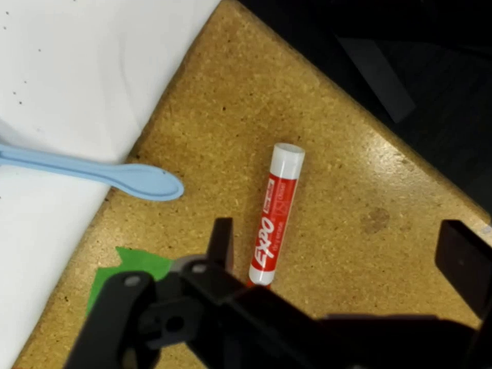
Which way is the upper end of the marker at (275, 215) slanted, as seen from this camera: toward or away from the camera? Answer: toward the camera
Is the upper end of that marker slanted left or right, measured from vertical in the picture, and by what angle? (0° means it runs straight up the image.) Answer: 12 deg right
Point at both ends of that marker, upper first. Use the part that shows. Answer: (289, 144) and (259, 287)
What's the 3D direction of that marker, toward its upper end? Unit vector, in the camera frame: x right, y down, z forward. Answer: (0.16, -0.93, -0.34)
